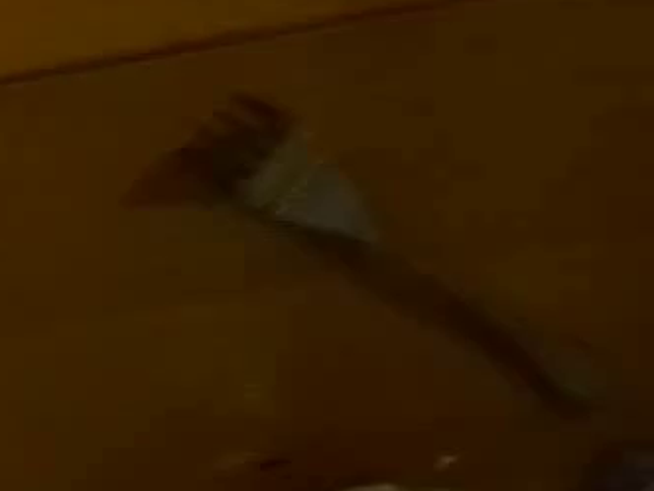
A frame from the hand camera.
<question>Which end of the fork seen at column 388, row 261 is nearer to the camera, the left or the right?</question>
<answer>Left</answer>
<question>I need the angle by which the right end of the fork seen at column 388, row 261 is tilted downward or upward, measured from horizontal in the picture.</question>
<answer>37 degrees down</answer>
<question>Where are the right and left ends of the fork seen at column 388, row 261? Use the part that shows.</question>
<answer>column 587, row 409 and column 206, row 125</answer>
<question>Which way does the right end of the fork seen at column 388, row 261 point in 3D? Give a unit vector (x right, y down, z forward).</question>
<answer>(0.58, 0.51, 0.63)</answer>
